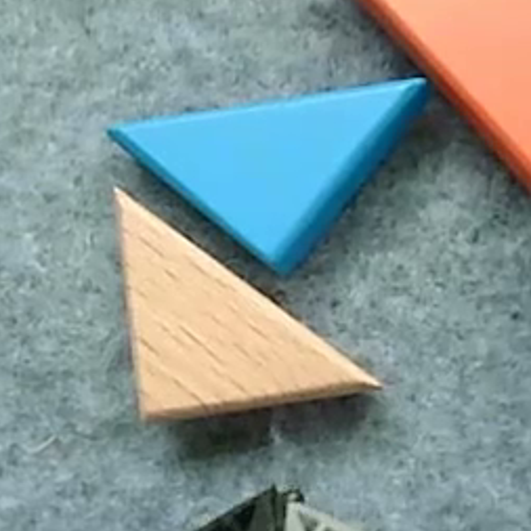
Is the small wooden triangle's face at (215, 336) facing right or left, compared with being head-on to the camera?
Left.
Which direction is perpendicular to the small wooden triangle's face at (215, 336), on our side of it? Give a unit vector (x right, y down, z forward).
(-0.21, -0.20, -0.96)
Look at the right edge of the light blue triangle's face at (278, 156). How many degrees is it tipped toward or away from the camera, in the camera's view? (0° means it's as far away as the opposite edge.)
Toward by 14 deg.
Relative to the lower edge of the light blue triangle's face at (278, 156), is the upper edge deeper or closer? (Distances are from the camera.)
Deeper.
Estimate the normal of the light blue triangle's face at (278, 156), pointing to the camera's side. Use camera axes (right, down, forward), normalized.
(-0.24, -0.21, -0.95)
